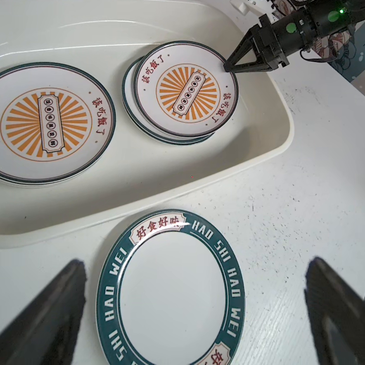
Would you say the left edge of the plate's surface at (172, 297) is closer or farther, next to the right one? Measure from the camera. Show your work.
Normal (right, down, forward): x=0.29, y=-0.37, z=-0.88
Result: closer

